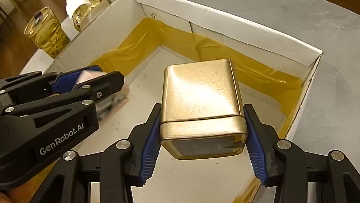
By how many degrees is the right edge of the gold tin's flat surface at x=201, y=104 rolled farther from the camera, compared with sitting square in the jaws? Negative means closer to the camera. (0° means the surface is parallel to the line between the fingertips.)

-6

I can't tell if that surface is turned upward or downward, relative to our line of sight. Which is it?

up

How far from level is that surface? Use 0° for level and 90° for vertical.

6°

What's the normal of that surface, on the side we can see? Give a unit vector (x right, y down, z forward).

(-0.20, -0.48, -0.85)

